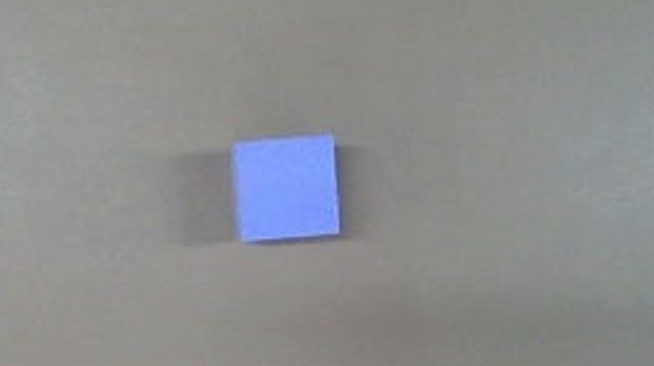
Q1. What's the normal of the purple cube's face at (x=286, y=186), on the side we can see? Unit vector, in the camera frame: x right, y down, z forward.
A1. x=0.14, y=-0.01, z=-0.99

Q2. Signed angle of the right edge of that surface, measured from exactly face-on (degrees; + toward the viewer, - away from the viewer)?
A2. -6

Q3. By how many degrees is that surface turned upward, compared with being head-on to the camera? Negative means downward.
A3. 1

